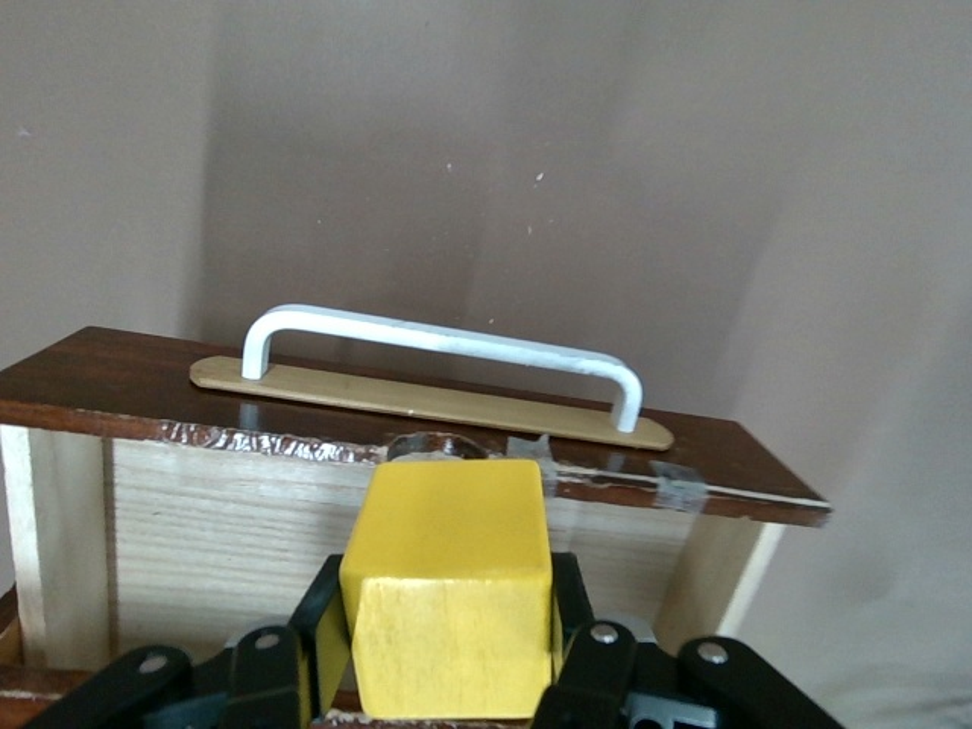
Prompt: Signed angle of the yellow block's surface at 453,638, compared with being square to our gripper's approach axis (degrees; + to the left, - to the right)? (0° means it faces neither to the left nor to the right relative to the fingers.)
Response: 2

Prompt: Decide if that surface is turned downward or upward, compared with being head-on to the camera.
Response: Down

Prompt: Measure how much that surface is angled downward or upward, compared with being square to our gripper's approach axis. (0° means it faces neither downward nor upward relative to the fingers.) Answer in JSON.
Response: {"direction": "down", "degrees": 13}

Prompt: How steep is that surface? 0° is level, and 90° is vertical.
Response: 8°

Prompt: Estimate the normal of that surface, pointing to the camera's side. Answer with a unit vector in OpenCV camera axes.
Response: [-0.03, 0.33, -0.94]

